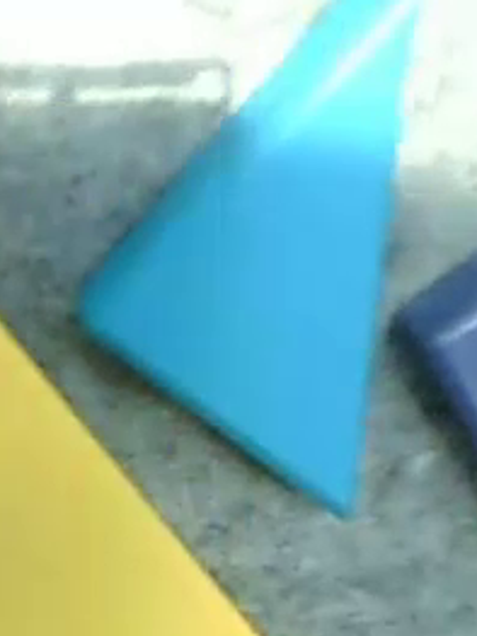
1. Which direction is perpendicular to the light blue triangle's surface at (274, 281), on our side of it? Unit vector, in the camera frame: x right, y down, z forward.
x=0.25, y=0.35, z=-0.90
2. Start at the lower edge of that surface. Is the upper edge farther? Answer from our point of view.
Nope
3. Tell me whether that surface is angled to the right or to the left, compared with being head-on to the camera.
Right
